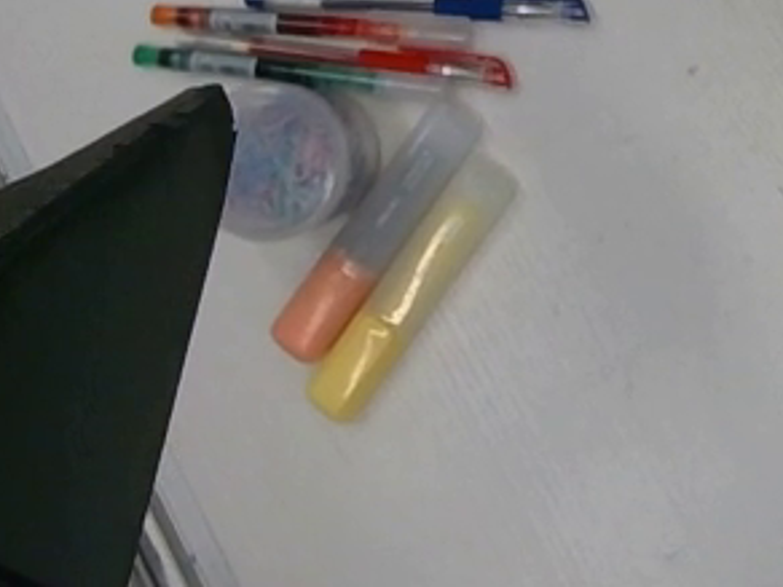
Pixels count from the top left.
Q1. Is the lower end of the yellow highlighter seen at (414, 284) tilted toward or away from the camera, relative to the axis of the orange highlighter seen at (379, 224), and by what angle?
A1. 1° away from the camera

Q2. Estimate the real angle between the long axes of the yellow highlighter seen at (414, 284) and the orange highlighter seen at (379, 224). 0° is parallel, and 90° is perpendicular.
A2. 1°

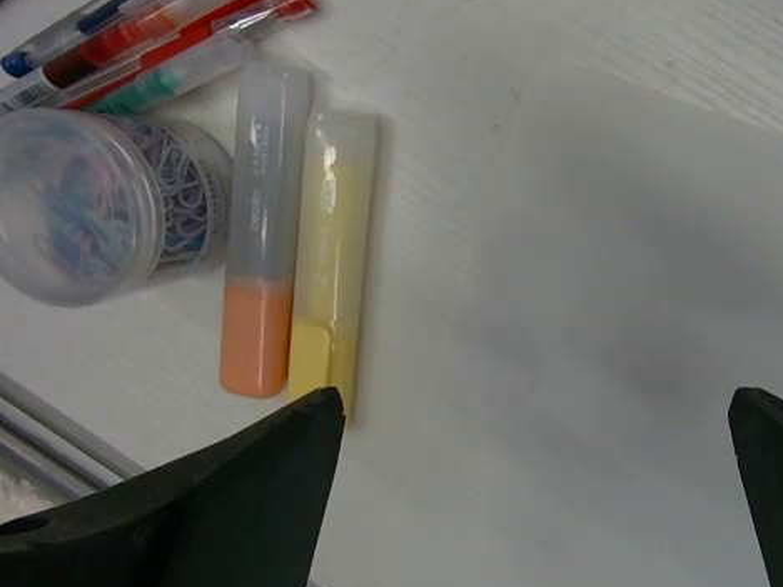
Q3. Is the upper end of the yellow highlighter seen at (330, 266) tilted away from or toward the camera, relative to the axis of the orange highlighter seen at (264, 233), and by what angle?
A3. 3° toward the camera

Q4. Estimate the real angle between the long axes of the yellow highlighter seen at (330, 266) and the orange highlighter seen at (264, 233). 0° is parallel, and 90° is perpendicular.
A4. 3°

